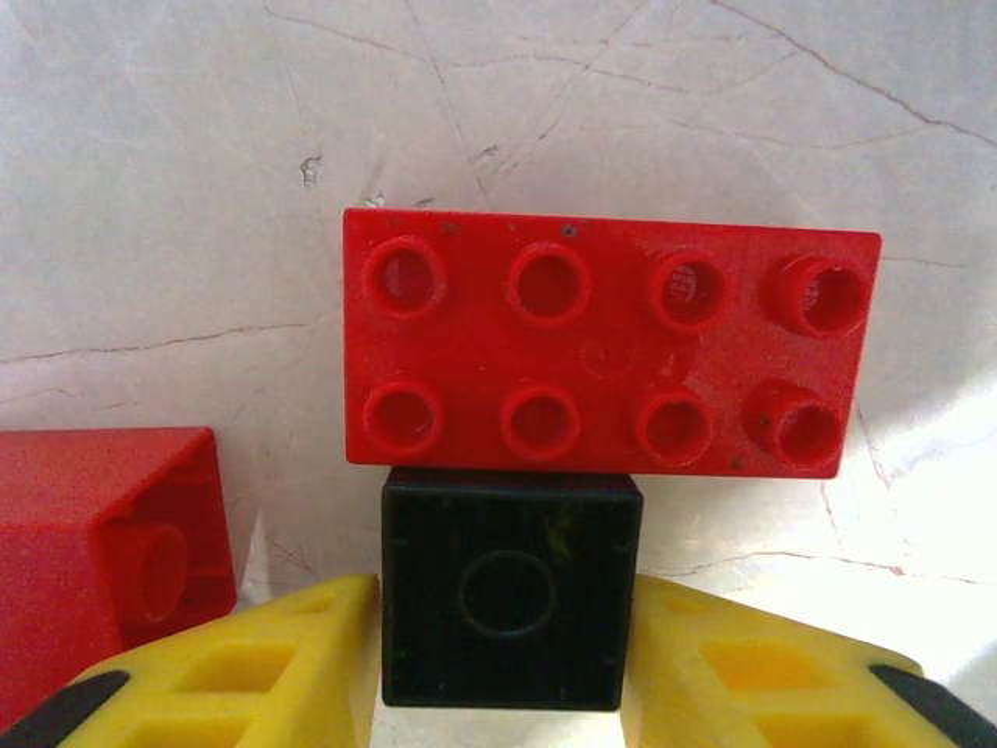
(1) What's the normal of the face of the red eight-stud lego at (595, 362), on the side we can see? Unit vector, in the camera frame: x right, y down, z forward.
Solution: (0.03, 0.20, -0.98)
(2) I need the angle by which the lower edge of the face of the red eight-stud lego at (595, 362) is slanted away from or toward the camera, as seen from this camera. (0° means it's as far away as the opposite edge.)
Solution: 10 deg away
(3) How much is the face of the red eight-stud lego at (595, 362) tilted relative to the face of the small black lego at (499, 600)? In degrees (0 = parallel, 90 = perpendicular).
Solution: 1 deg
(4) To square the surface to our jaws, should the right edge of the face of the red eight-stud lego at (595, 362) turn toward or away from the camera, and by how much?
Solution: turn it 1 deg toward the camera
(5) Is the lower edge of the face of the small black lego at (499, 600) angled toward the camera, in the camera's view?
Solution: no
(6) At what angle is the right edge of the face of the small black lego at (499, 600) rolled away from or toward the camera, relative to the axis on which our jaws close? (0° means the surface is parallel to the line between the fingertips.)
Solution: 0 deg
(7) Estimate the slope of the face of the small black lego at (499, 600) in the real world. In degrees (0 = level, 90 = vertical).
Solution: 2 deg
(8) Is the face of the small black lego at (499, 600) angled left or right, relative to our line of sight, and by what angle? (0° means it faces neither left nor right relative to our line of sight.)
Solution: 1 deg right
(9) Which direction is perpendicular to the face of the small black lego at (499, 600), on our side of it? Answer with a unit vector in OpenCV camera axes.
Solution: (0.01, 0.20, -0.98)
